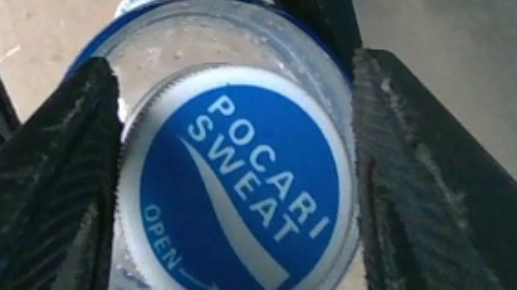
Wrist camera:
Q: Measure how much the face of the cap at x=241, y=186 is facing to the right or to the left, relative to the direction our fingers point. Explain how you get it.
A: Normal (right, down, forward): x=0.09, y=0.09, z=-0.99
Fingers: x=-0.02, y=-0.77, z=0.64
Result: To the right by 6 degrees.
